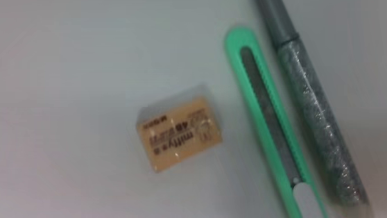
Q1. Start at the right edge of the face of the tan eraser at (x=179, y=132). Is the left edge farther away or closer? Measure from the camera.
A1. Closer

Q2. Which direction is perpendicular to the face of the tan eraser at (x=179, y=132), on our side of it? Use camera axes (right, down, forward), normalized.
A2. [0.18, -0.08, -0.98]

